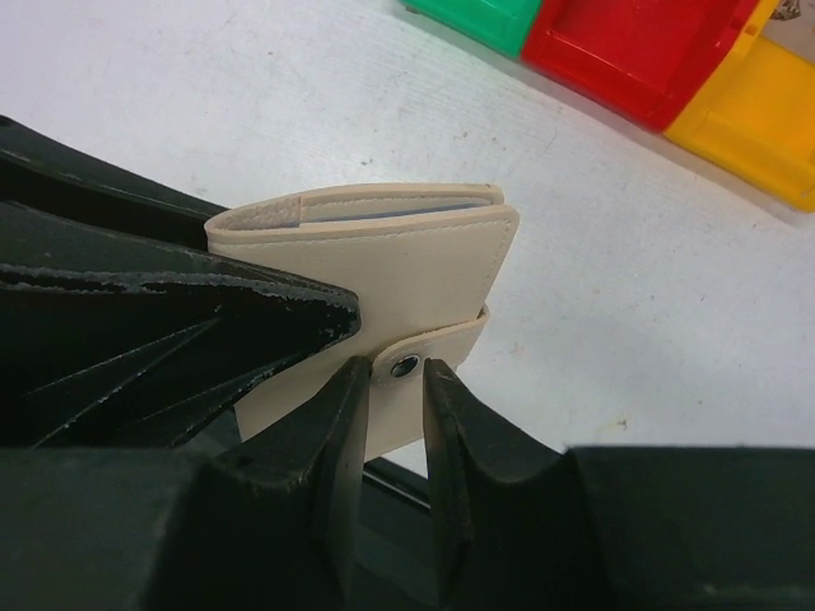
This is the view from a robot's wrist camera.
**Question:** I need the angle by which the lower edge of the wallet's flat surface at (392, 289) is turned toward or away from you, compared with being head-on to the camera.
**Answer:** away by 43 degrees

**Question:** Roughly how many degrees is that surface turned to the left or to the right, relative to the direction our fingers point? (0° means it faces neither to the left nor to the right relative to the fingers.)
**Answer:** right by 22 degrees

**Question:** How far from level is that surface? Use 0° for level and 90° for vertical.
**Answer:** 52 degrees

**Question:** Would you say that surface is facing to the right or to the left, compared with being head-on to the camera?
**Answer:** right

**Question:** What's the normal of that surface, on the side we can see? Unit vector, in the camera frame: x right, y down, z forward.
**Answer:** x=0.38, y=0.65, z=-0.66

